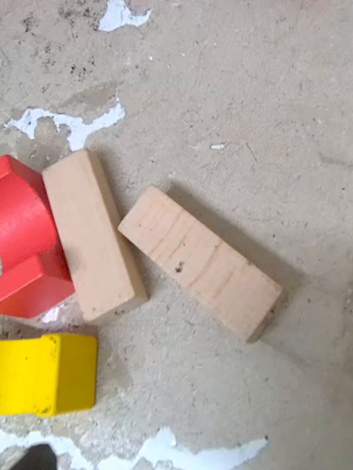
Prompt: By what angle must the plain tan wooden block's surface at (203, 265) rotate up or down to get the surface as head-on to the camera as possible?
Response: turn it 12° down

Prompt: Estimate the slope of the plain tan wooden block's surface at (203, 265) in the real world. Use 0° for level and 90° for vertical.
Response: 1°

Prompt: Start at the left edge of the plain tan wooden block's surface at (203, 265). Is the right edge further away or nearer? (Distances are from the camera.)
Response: nearer

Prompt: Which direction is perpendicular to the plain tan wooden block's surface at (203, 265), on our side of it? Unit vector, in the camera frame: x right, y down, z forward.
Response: [-0.36, -0.25, -0.90]

